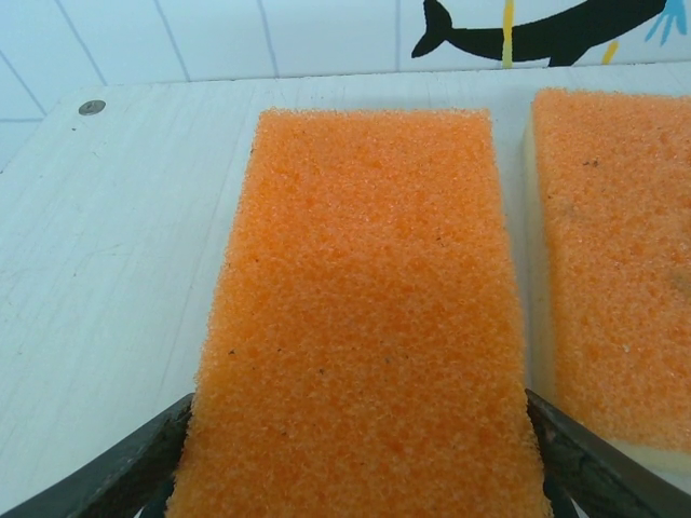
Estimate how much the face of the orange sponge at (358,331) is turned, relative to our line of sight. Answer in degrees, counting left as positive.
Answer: 1
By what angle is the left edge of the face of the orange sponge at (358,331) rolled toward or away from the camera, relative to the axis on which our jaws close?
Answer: 1 degree away from the camera
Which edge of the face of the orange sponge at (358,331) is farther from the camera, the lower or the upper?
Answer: the upper edge
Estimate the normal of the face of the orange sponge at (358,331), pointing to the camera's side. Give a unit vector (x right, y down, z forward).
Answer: x=-0.04, y=-0.56, z=-0.83
